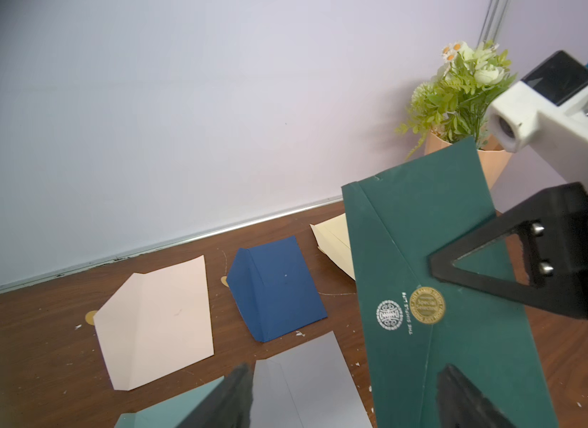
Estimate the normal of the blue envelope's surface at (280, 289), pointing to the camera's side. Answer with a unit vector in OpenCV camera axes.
[-0.09, -0.79, -0.60]
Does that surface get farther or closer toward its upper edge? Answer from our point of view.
Farther
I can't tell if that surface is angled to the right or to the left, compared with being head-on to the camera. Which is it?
Left
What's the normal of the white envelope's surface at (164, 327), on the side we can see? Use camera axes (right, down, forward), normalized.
[-0.09, -0.80, -0.59]
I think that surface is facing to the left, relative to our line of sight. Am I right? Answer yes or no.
Yes
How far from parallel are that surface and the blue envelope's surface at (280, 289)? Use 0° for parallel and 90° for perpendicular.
1°
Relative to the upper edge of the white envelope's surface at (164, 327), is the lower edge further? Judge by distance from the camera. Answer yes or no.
No
